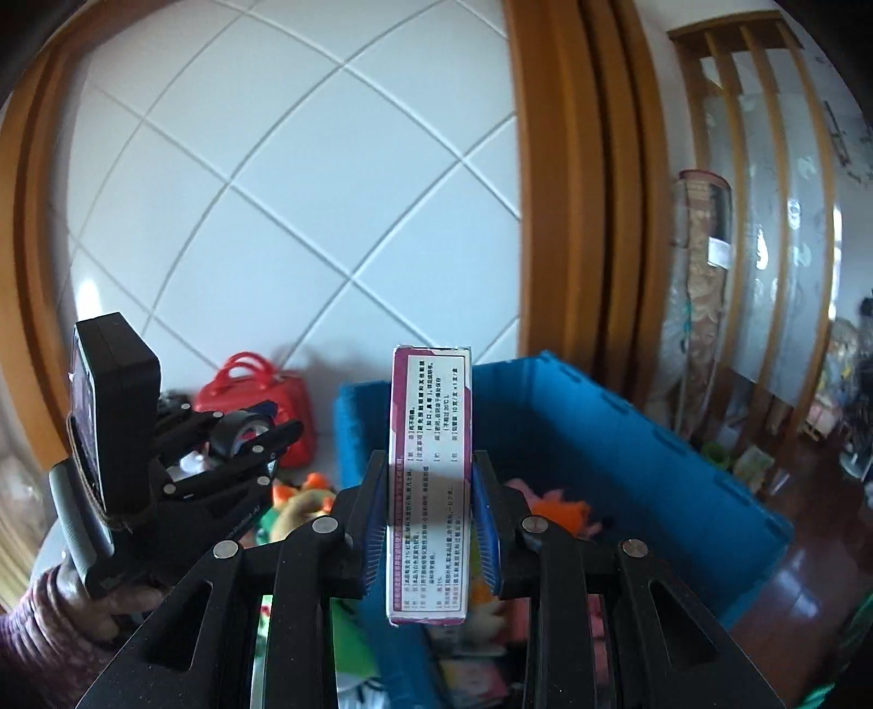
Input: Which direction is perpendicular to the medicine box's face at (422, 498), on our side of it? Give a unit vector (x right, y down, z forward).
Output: x=0.02, y=-0.34, z=-0.94
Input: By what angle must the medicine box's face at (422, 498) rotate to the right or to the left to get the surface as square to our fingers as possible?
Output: 0°
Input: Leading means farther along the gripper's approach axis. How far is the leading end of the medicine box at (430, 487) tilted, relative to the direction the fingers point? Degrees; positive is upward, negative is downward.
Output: 58
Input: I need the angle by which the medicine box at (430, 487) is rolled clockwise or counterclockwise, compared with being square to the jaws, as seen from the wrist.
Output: 2° clockwise
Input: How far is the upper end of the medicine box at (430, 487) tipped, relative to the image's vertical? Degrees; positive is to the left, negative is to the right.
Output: -2
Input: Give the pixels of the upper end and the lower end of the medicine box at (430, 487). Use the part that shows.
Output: (434, 346) and (426, 625)
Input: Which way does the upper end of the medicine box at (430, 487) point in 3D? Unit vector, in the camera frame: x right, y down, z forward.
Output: x=0.02, y=-0.94, z=0.34
